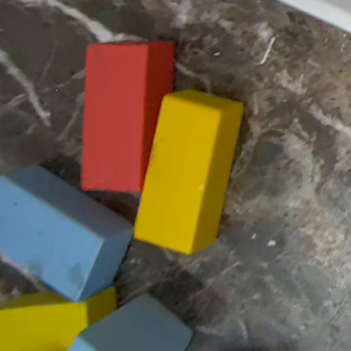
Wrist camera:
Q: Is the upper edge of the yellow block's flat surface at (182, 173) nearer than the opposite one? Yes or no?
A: Yes
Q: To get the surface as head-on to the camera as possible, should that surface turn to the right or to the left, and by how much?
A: Turn it 44 deg to the right
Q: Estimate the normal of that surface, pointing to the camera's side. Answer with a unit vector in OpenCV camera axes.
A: [-0.68, 0.23, -0.70]
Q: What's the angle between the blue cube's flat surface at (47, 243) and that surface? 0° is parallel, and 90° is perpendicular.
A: 2 deg
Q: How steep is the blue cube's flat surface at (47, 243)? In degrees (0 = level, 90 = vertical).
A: 1 deg
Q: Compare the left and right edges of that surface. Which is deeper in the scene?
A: The left edge
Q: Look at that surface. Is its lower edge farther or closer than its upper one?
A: Farther
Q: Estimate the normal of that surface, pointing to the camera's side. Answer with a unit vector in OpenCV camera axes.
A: [-0.70, 0.21, -0.68]
